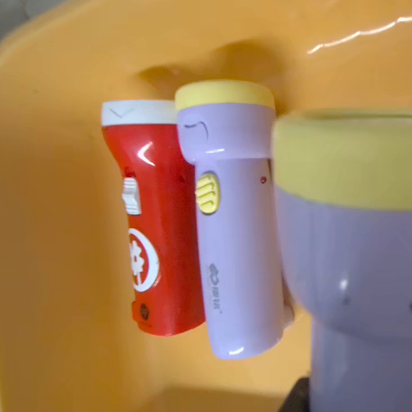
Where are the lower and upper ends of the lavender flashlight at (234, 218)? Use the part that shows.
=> (250, 356) and (218, 80)
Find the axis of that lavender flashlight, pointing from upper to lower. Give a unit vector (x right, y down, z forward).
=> (0.12, 0.99, 0.05)
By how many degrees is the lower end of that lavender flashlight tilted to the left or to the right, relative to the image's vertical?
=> right by 7°
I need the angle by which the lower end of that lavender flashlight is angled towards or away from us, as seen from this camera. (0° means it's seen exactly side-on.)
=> away by 6°
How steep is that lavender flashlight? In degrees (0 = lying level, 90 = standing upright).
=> 5°
